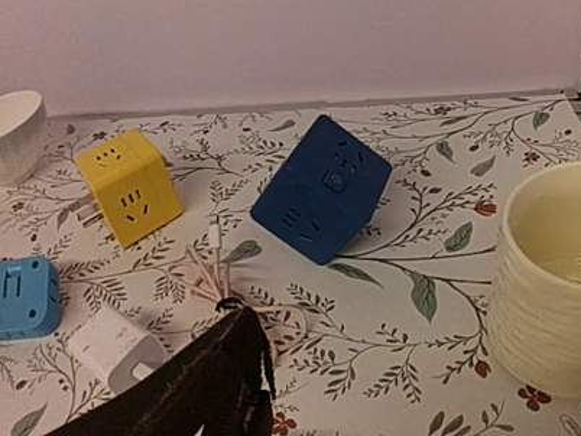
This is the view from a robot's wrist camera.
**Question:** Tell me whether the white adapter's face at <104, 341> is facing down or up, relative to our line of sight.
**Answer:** up

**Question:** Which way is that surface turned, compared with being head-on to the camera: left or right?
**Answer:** left

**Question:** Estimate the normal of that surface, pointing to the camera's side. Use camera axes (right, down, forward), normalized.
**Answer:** x=-0.22, y=-0.74, z=-0.63

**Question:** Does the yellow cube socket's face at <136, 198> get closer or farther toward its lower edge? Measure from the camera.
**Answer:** farther

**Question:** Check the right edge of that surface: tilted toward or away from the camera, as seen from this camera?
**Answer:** away

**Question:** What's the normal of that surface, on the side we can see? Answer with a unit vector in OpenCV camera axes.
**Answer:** x=0.61, y=0.40, z=-0.69

